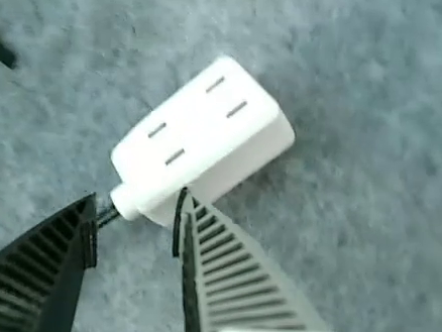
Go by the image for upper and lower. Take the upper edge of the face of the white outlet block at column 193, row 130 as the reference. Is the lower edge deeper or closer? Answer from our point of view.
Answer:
Closer.
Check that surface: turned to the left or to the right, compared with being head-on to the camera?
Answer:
To the left.
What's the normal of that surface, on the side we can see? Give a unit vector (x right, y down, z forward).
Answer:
x=-0.35, y=-0.22, z=-0.91
